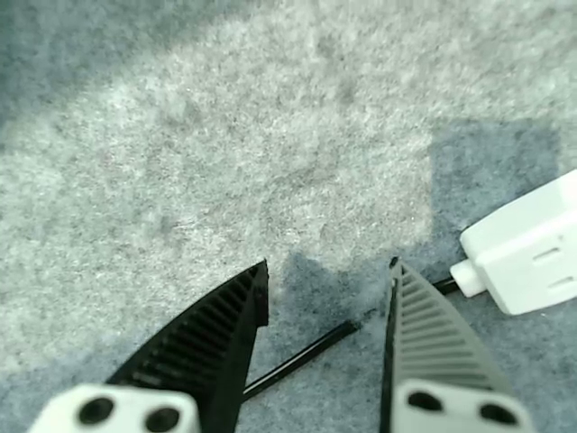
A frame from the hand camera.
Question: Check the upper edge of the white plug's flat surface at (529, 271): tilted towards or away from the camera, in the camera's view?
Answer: towards

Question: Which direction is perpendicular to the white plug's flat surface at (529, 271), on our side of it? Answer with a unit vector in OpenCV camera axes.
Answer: (-0.23, 0.44, -0.87)

